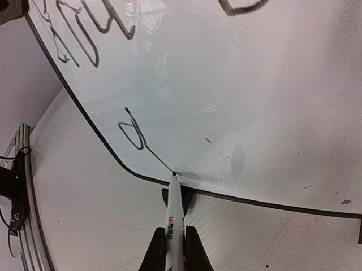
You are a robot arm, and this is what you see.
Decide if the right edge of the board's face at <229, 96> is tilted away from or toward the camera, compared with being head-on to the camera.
Toward the camera

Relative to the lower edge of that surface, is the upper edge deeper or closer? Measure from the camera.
Closer

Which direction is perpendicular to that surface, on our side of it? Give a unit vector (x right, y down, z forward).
[-0.42, 0.68, -0.60]

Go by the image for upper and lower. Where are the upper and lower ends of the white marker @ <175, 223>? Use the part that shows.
<175, 175> and <174, 270>

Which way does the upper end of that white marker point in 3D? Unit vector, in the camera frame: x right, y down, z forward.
[-0.02, -0.36, 0.93]

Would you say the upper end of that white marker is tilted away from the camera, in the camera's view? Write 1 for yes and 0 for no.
1

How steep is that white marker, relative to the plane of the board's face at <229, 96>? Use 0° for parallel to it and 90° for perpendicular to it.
53°

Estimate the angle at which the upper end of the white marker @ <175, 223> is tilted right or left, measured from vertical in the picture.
Right by 1°

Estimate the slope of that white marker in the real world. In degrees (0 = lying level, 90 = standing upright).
36°

